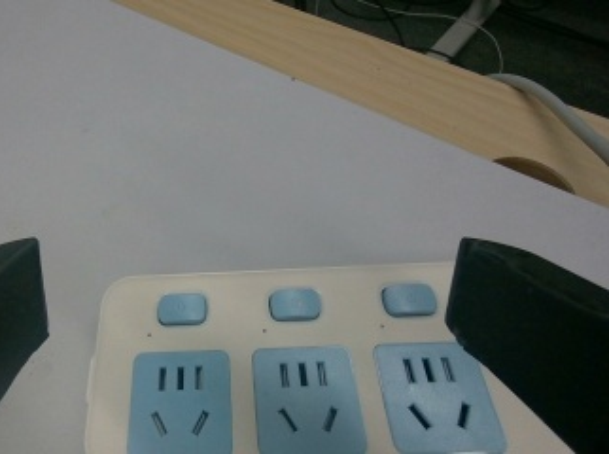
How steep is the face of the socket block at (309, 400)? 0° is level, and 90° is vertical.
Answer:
0°
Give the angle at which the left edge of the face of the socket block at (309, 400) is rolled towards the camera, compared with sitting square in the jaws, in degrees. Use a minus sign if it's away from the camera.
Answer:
-4
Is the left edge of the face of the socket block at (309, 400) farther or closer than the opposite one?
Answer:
closer
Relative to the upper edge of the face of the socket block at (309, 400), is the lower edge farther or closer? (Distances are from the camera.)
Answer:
closer
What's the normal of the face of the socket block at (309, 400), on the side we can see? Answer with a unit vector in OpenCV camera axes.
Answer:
x=0.13, y=-0.52, z=-0.84
